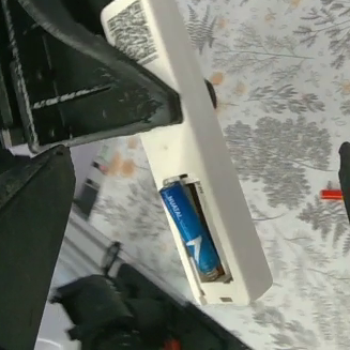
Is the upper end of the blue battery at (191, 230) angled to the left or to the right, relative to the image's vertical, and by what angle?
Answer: Left by 27°.
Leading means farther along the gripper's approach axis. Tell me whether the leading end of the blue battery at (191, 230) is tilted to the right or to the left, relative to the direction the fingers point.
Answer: Left.
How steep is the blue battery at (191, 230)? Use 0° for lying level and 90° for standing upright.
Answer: 31°.
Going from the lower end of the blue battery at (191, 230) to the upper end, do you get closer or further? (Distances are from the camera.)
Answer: Closer.
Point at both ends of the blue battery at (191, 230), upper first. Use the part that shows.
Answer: (168, 184) and (216, 278)
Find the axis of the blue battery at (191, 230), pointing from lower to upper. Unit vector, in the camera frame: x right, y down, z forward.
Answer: [-0.45, -0.88, -0.11]
